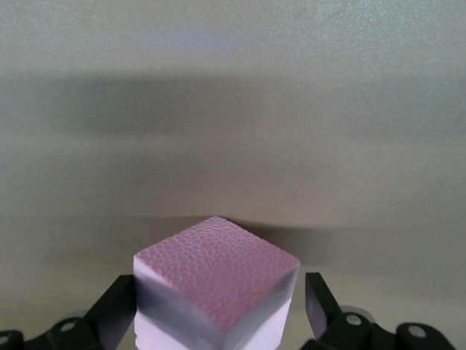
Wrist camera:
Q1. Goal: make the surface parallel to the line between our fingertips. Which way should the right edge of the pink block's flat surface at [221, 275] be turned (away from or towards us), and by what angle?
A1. Turn it towards us by 7°

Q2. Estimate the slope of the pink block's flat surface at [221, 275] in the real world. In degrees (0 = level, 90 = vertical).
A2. 86°

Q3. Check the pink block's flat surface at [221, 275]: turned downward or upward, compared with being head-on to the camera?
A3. Up

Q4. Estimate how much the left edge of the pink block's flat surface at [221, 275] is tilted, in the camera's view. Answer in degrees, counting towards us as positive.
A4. 6

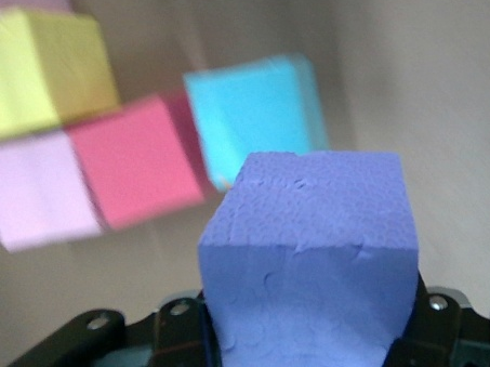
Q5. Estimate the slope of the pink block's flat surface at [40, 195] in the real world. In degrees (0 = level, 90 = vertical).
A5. 3°

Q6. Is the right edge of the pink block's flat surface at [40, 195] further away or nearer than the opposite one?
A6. Nearer

